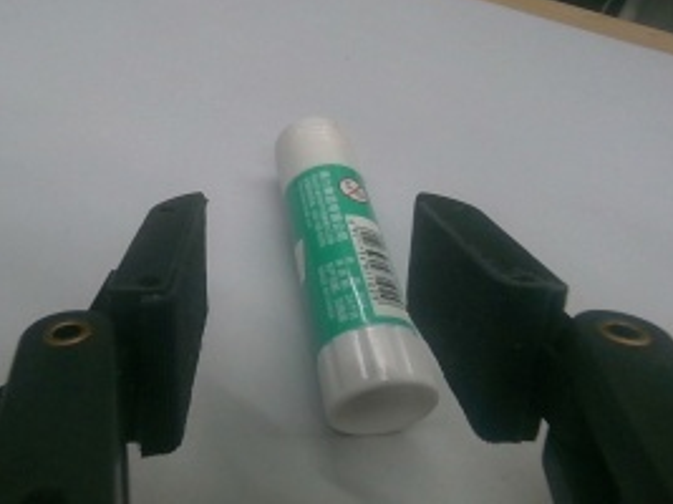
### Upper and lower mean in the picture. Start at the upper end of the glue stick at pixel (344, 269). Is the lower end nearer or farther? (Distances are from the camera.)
Nearer

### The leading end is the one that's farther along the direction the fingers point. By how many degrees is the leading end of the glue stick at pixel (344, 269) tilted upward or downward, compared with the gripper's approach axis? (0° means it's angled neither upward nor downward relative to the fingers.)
25° up

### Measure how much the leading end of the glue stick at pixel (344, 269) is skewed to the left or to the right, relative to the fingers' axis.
6° left

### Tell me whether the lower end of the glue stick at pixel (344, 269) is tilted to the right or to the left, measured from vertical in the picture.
Right

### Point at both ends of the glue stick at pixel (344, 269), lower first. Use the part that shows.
(390, 432) and (302, 119)

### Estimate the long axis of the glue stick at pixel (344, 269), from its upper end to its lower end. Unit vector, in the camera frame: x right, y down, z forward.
[0.20, 0.74, -0.64]

